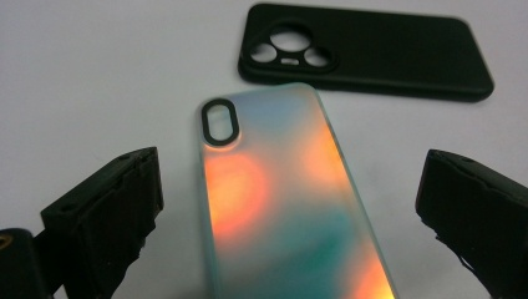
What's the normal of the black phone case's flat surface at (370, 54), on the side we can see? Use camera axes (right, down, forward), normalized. [0.02, -0.47, -0.88]
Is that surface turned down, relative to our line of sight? nope
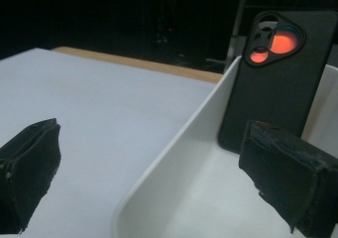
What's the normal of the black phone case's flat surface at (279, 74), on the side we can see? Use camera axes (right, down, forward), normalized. [-0.23, -0.04, -0.97]
